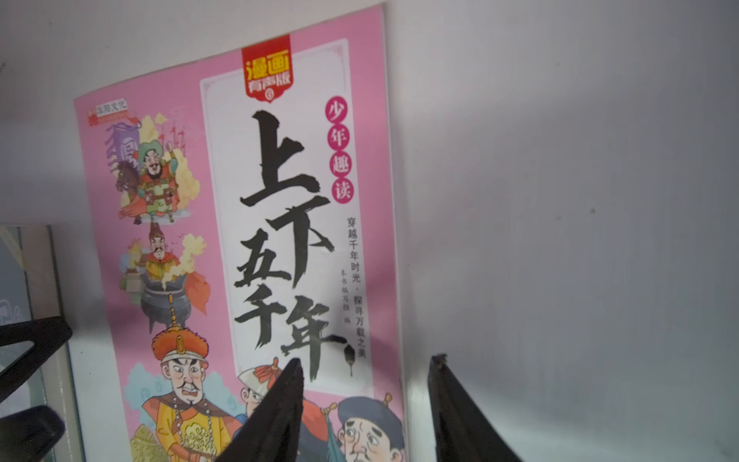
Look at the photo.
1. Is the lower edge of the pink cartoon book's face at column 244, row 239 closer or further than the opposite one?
further
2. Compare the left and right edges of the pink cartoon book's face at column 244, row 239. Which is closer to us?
the right edge
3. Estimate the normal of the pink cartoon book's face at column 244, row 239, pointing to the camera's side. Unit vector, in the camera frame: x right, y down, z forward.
(-0.27, 0.14, -0.95)
